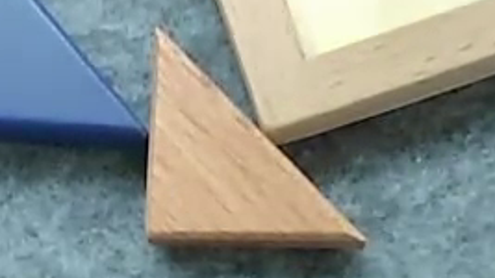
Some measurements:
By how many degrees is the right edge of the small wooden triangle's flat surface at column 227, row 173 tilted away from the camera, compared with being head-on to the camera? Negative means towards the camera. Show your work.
Normal (right, down, forward): x=-0.09, y=-0.32, z=-0.94
Result: -7
